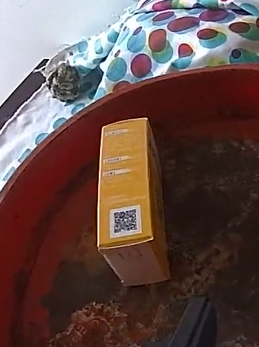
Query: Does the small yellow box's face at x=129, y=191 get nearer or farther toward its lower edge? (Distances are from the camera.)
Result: nearer
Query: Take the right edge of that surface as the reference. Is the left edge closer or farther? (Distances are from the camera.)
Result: farther
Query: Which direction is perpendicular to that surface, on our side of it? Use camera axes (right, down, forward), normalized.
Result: [-0.25, -0.60, -0.76]
